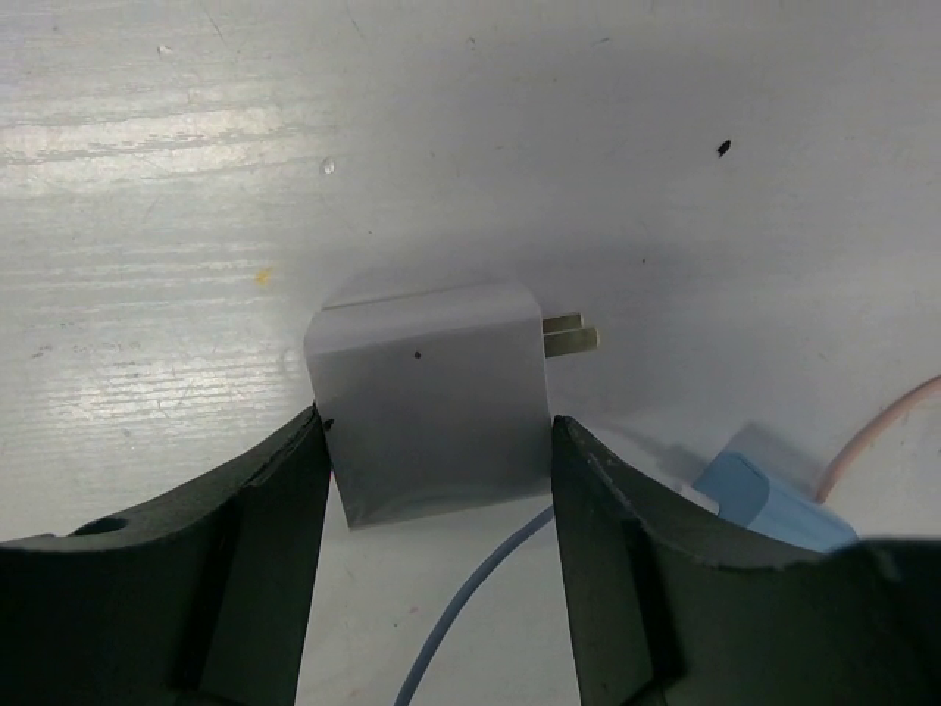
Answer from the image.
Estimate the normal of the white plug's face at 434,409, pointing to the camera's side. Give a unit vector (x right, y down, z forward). (0.14, 0.31, -0.94)
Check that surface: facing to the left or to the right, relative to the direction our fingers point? To the right.
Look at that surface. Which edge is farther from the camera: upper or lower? The lower edge.
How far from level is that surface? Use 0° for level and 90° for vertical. 2°.
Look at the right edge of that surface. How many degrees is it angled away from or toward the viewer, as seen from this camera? 5° away from the viewer.
